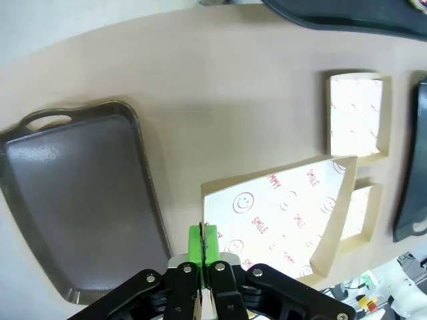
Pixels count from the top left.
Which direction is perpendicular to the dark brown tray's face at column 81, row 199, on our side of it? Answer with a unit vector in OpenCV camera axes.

(0.10, 0.33, -0.94)

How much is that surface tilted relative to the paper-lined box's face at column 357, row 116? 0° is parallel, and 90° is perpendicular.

1 degree

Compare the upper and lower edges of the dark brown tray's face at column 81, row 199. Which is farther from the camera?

lower

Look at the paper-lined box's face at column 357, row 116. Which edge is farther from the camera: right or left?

right

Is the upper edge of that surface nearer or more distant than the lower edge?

nearer

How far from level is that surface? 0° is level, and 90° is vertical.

1 degree

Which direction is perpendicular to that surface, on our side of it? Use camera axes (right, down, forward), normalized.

(0.09, 0.34, -0.94)

